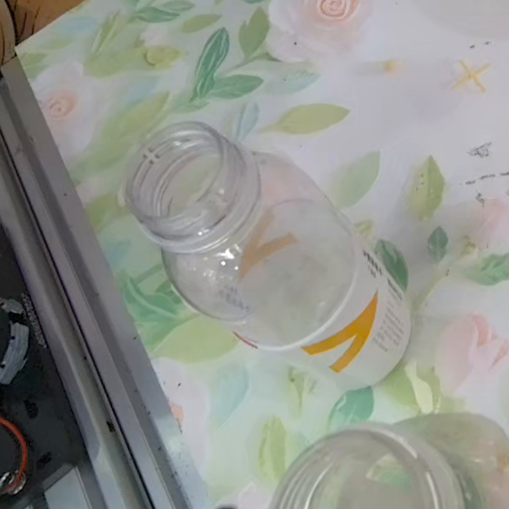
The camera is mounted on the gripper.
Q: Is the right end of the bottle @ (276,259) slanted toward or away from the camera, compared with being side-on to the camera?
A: Away from the camera
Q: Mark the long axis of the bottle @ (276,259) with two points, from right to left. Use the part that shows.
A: (394,366) and (147,141)
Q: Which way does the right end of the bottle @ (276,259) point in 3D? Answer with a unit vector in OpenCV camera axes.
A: [0.59, 0.51, 0.63]
